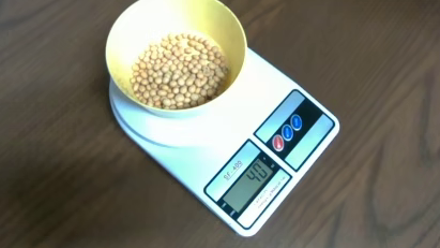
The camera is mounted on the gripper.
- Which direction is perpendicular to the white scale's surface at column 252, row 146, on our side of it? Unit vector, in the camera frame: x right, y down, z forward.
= x=0.11, y=-0.34, z=-0.94
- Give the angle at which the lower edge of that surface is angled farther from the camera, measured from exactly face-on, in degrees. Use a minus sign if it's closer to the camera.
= -16
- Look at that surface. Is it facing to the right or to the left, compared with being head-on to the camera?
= To the right
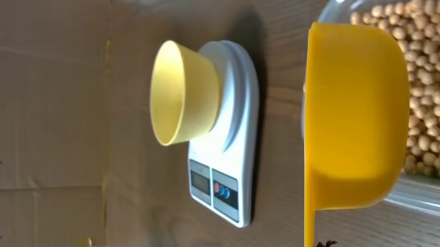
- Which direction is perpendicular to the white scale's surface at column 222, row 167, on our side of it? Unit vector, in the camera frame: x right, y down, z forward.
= x=-0.89, y=0.05, z=-0.46
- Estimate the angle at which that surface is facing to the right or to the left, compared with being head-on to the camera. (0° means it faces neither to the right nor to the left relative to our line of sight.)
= To the left by 63°
